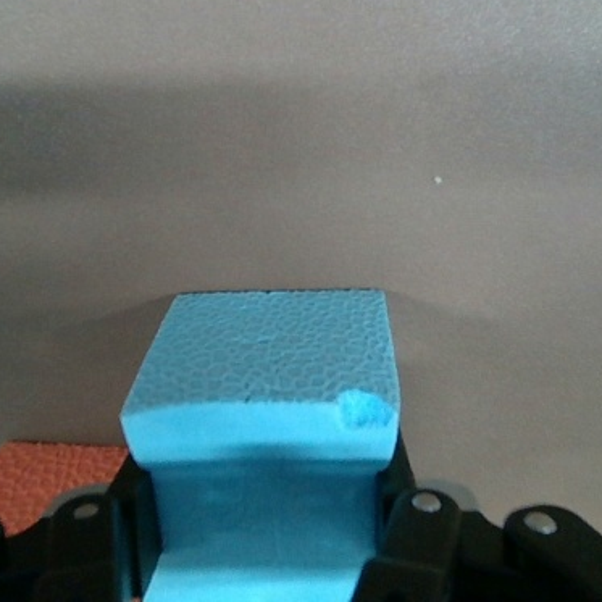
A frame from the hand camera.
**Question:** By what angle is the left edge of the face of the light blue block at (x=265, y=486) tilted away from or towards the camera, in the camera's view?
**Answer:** 6° away from the camera

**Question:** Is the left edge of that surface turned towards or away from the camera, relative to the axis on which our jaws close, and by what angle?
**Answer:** 2° away from the camera

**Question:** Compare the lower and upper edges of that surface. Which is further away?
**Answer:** the lower edge

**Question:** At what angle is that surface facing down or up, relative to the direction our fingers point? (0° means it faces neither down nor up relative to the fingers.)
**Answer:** 4° down

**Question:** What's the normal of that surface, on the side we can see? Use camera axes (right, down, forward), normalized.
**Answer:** x=-0.04, y=0.31, z=-0.95

